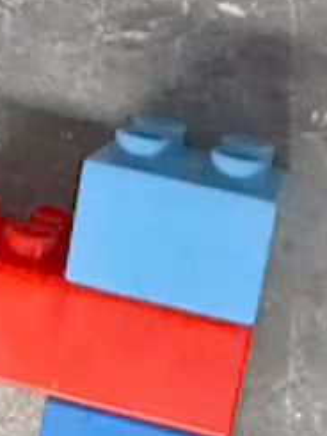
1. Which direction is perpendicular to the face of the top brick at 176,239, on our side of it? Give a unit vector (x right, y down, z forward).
x=-0.16, y=0.17, z=-0.97
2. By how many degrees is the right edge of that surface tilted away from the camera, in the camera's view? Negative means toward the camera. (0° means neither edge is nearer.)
-9
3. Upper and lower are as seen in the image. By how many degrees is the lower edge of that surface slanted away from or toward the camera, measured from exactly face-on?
11 degrees away
